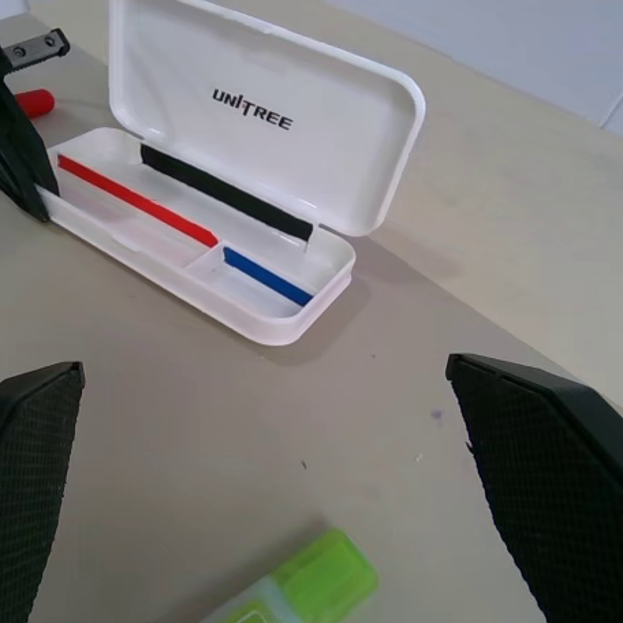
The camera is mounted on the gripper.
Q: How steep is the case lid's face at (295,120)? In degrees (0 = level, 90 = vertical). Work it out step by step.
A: Normal (right, down, forward): x=-0.47, y=0.51, z=-0.72
Up: x=0.28, y=-0.69, z=-0.67
Result: 90°.
